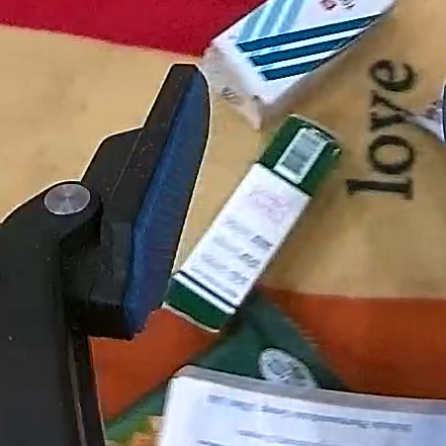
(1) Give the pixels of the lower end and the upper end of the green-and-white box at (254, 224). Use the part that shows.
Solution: (189, 320) and (318, 126)
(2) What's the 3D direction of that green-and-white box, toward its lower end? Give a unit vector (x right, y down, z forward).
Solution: x=-0.55, y=0.83, z=-0.12
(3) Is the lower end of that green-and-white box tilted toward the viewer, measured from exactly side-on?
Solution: yes
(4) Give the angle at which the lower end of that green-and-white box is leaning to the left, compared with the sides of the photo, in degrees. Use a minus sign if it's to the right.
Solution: 34
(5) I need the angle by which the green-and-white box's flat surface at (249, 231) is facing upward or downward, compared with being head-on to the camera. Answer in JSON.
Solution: {"direction": "up", "degrees": 6}
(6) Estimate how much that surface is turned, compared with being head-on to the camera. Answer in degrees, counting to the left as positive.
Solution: -5
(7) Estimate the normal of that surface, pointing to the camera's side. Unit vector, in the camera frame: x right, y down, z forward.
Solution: x=0.05, y=-0.11, z=-0.99
